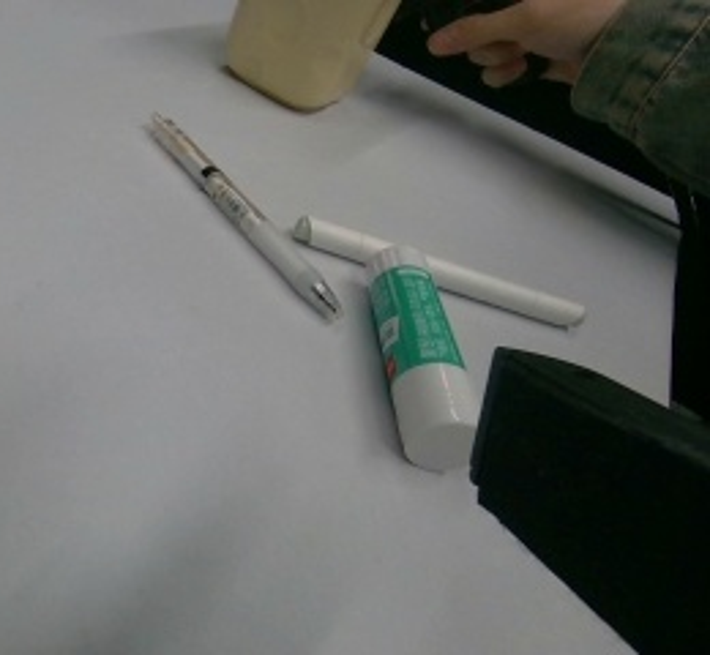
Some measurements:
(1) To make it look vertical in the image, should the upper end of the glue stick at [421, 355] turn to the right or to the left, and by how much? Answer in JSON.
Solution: {"turn": "right", "degrees": 14}
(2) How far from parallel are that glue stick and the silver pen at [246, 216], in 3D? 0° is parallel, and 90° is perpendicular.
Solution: 39 degrees
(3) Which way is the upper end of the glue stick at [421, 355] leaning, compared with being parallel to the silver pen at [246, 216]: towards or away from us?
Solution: away
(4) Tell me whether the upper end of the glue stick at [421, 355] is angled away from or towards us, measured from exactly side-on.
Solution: away
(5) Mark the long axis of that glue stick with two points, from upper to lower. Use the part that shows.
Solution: [393, 247] and [449, 469]
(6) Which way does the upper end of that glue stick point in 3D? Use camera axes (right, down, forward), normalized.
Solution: x=-0.10, y=-0.69, z=0.71
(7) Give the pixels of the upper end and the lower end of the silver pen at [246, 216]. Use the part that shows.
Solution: [152, 117] and [339, 315]
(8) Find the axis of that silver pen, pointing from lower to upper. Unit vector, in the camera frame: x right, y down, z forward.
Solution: x=-0.63, y=-0.71, z=0.32
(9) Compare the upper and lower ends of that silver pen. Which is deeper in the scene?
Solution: upper
